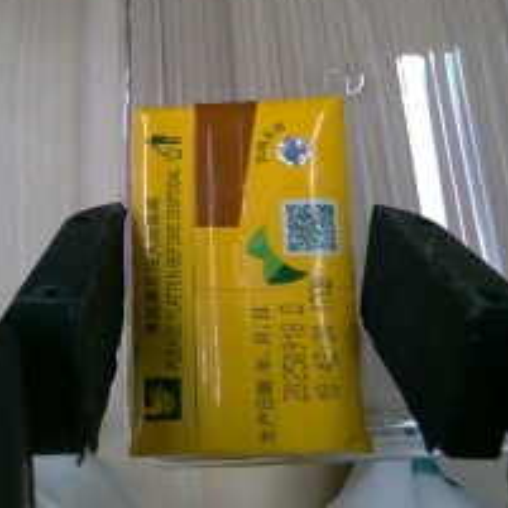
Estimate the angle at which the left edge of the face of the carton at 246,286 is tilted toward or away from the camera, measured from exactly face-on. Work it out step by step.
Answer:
Normal (right, down, forward): [0.02, -0.20, -0.98]
Result: 0 degrees
